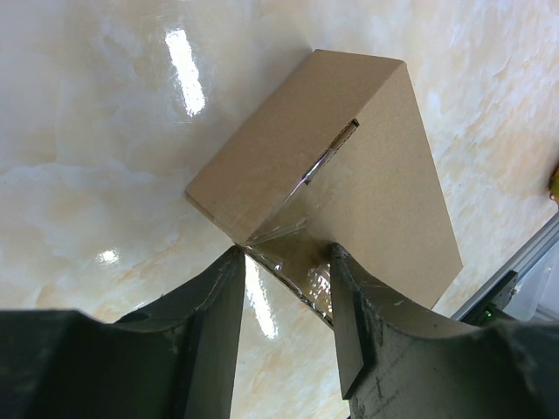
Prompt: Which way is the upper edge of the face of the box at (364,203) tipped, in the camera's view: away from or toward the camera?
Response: Toward.

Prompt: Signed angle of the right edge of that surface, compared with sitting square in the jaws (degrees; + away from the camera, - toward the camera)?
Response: 36

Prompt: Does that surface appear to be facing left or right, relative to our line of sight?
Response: Right.

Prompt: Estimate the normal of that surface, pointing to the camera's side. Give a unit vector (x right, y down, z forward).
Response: (0.57, 0.39, -0.73)

